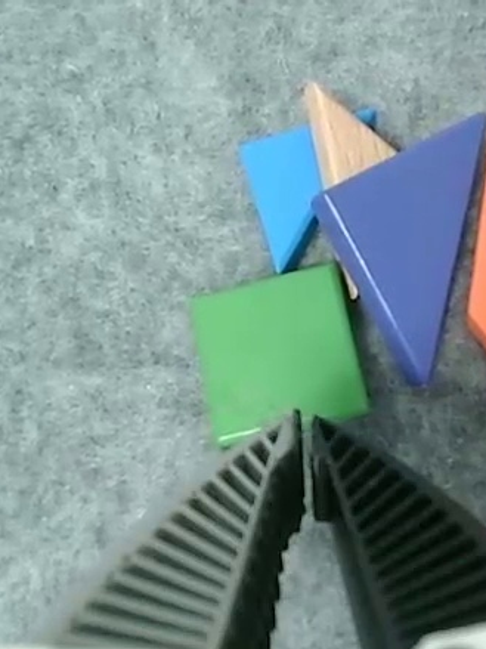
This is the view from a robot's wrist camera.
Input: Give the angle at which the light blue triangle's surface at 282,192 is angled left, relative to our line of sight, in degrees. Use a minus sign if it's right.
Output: 14
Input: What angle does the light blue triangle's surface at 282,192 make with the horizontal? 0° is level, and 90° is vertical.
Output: 3°
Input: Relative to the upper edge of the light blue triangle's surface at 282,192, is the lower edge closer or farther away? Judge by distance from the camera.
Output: Closer
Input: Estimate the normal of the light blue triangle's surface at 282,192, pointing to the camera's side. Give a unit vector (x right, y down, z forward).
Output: (-0.29, -0.21, -0.93)
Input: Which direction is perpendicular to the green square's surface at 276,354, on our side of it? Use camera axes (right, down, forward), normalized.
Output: (-0.32, -0.22, -0.92)
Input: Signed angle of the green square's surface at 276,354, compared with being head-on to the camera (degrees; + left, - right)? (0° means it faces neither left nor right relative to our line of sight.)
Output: 16
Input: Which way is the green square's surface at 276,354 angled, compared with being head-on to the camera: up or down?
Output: Up
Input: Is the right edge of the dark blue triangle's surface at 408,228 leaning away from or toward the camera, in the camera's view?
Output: Away
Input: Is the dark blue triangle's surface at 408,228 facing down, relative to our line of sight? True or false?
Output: False
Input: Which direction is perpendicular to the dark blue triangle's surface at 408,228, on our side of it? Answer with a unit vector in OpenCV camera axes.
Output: (0.10, -0.19, -0.98)
